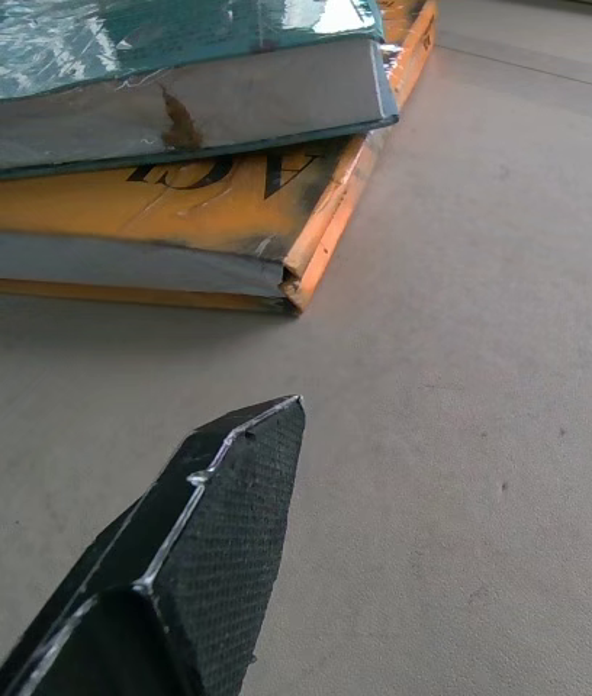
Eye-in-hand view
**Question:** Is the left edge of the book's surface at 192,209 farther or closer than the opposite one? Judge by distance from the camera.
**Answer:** Farther.

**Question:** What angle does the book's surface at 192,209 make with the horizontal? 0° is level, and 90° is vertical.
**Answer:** 3 degrees.

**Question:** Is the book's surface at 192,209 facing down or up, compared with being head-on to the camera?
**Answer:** Up.

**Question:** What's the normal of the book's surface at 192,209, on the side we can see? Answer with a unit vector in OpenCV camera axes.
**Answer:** [-0.19, -0.67, -0.72]

